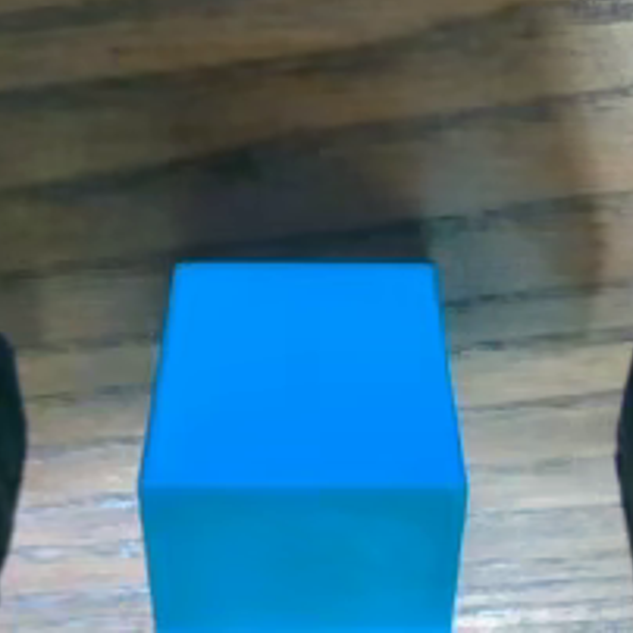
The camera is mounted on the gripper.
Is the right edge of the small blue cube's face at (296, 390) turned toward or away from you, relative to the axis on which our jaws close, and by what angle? 0 degrees
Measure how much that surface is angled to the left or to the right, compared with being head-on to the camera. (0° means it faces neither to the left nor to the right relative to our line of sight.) 0 degrees
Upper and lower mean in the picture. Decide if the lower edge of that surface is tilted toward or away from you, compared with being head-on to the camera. toward
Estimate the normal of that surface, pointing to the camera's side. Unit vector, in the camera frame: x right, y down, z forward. x=0.01, y=-0.68, z=-0.74
